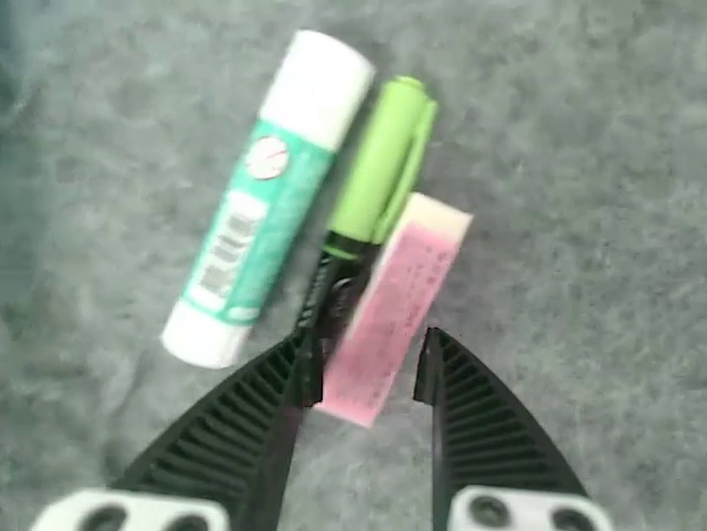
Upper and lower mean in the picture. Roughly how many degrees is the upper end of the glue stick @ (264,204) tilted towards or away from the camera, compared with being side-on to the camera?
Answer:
Towards by 1 degree.
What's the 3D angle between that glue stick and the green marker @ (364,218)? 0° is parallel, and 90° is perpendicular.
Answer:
3 degrees.
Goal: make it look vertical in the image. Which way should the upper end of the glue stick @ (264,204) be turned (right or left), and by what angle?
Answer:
Turn it left by 23 degrees.
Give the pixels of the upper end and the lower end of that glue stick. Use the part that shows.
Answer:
(334,38) and (196,365)
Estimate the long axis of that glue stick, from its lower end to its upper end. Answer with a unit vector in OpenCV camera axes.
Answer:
(0.40, -0.91, -0.06)
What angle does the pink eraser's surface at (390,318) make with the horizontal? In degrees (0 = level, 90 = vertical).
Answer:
1 degree.
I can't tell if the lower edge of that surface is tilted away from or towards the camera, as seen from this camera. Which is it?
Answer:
Away.
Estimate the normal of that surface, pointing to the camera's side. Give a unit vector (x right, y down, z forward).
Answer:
(-0.04, 0.13, -0.99)
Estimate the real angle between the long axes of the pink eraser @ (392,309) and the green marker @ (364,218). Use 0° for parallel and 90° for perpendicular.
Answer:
3 degrees.
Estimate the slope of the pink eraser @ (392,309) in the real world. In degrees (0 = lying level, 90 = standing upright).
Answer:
1 degree.
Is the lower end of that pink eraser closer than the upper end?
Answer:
No.
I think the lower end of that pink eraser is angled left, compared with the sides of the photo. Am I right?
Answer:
Yes.
